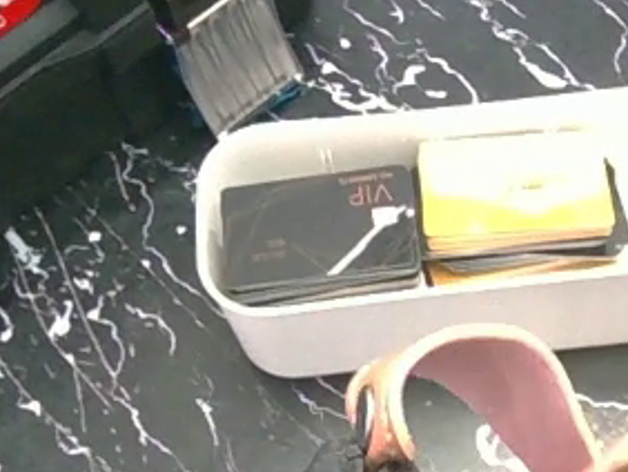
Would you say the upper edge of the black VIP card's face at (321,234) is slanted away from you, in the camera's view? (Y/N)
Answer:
Y
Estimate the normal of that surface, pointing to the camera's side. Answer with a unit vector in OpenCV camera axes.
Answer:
x=-0.12, y=-0.49, z=-0.86
